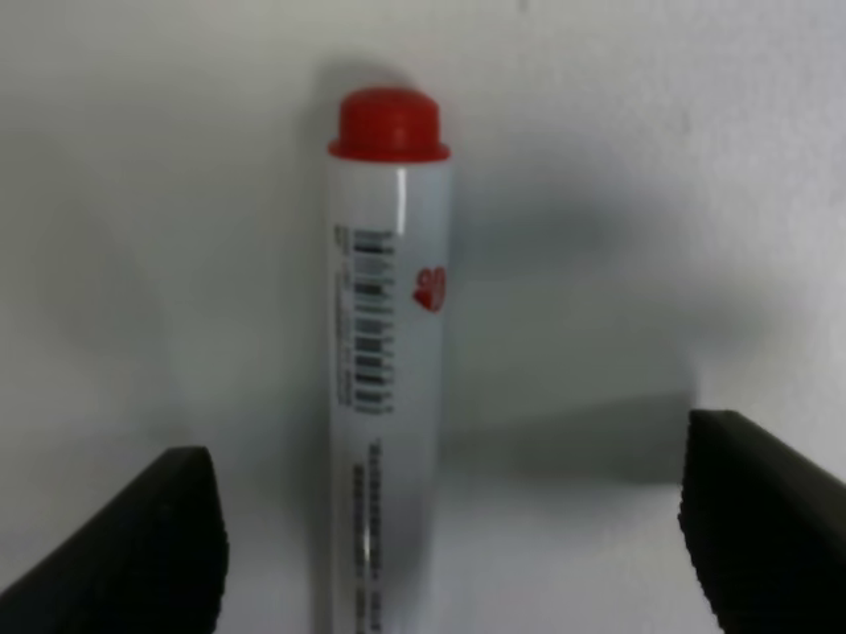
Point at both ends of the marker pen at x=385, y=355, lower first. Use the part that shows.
x=382, y=633 and x=386, y=88
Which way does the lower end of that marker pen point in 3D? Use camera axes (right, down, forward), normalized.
[-0.02, 0.94, 0.35]
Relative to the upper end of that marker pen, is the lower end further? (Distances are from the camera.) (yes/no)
Yes.
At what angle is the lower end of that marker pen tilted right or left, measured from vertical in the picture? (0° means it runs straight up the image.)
0°.
